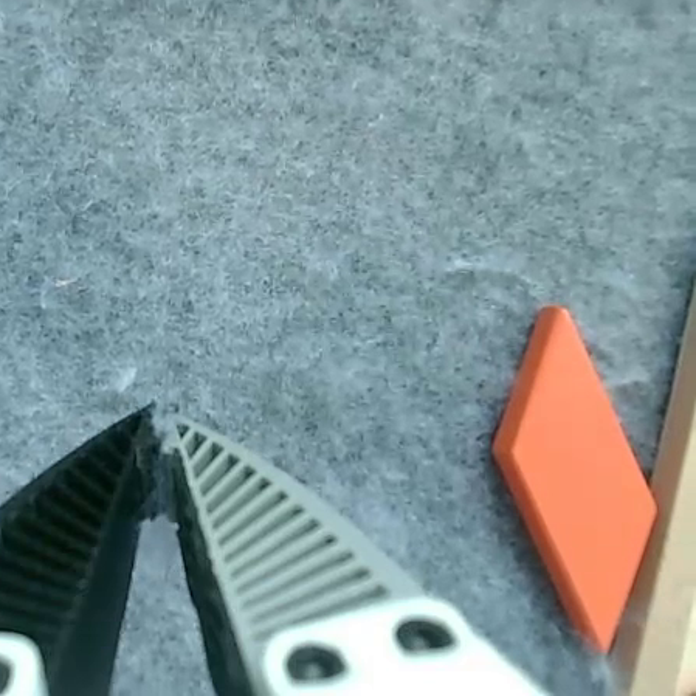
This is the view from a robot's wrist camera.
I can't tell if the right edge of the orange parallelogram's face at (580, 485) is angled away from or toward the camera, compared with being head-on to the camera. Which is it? Away from the camera
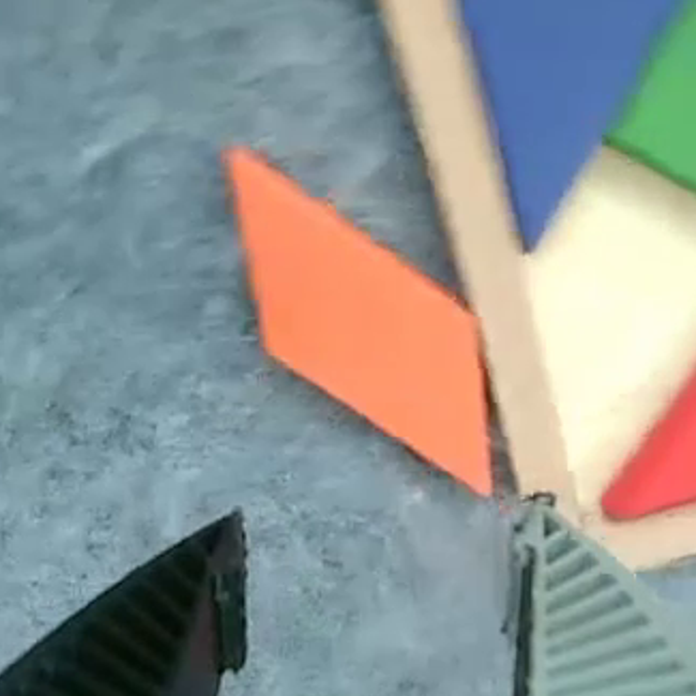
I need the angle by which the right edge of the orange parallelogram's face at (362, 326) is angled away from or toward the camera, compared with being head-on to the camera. 5 deg away from the camera
